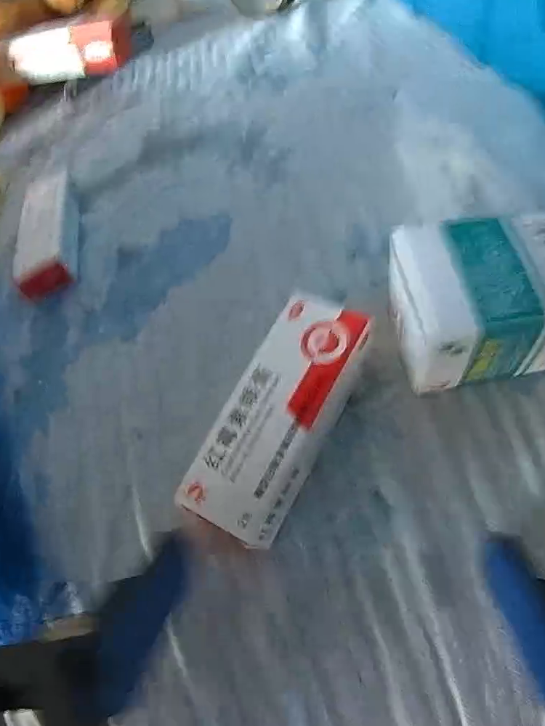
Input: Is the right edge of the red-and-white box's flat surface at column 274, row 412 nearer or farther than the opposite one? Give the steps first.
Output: Normal (right, down, forward): (-0.23, -0.43, -0.88)
Result: Nearer.
